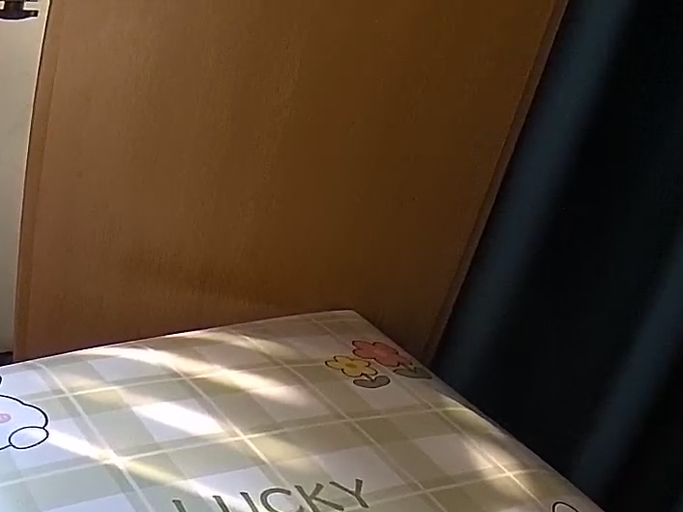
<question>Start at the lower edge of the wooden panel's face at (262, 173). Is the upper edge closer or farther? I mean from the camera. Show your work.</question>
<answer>Normal (right, down, forward): (0.16, 0.35, -0.92)
Result: closer</answer>
